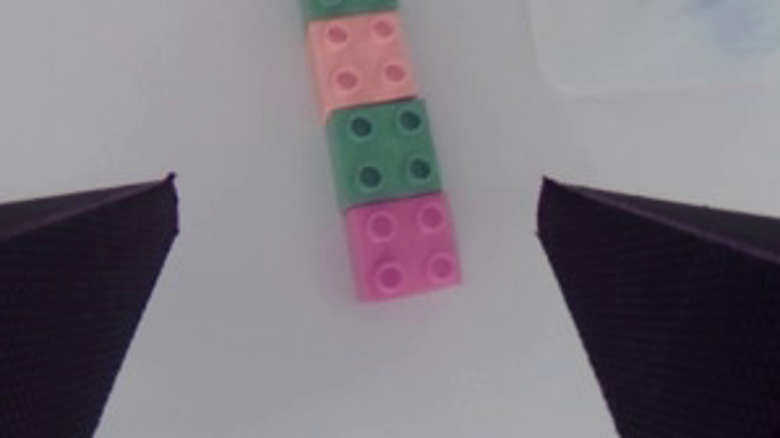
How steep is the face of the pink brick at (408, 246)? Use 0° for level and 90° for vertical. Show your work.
Normal (right, down, forward): [0.19, -0.08, -0.98]
Up: [0.20, -0.11, -0.97]
Result: 2°.
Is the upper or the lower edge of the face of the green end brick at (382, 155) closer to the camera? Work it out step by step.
Normal (right, down, forward): [0.19, -0.10, -0.98]
Result: The lower edge.
